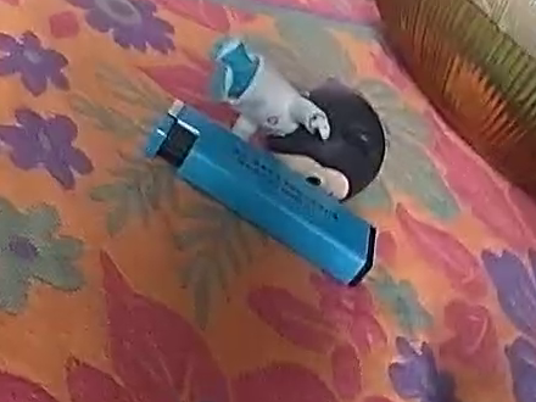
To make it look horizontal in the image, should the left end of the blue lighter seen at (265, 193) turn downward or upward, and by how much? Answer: Turn it downward by 34 deg.
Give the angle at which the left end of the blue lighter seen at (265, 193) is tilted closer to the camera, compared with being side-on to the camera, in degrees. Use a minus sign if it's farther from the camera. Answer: 8
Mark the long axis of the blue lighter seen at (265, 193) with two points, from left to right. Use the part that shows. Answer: (157, 123) and (371, 266)
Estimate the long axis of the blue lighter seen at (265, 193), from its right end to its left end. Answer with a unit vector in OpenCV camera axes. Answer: x=-0.83, y=-0.54, z=-0.14
